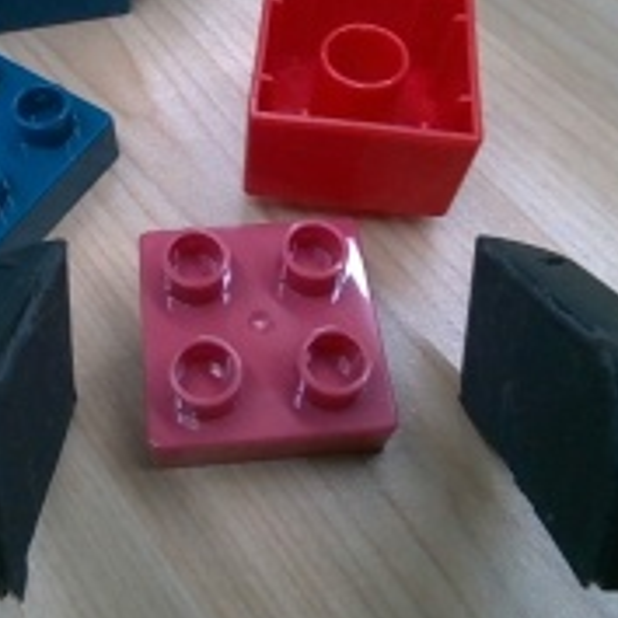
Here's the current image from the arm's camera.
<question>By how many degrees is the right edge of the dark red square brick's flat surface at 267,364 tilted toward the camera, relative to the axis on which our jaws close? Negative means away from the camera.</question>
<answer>0</answer>
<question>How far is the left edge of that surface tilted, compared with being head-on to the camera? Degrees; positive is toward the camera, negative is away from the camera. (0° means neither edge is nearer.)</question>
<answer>4</answer>
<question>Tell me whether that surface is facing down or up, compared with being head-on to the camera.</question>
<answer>up</answer>
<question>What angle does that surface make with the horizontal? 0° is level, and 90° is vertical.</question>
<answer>2°</answer>
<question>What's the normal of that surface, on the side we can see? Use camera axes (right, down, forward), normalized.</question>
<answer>(0.12, -0.40, -0.91)</answer>
